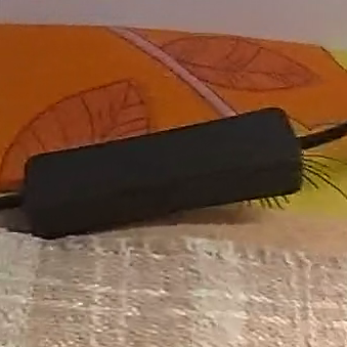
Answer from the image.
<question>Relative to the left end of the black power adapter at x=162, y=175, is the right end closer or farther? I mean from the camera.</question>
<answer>farther</answer>
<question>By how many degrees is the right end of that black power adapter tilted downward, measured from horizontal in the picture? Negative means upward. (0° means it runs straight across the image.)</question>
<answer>-12</answer>
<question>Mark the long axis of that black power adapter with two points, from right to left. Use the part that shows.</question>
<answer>x=303, y=145 and x=20, y=207</answer>
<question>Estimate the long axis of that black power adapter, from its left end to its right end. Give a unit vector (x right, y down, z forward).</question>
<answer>[0.96, -0.21, 0.15]</answer>
